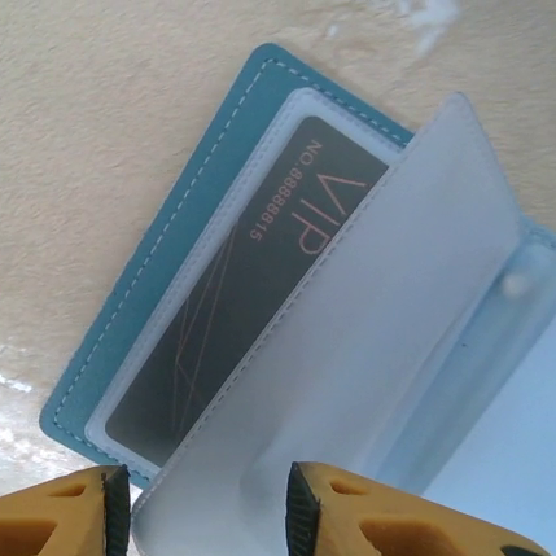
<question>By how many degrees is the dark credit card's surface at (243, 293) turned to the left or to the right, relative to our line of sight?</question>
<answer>left by 7°</answer>
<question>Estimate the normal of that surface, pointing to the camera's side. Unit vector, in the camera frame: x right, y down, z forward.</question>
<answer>(-0.06, -0.06, -1.00)</answer>
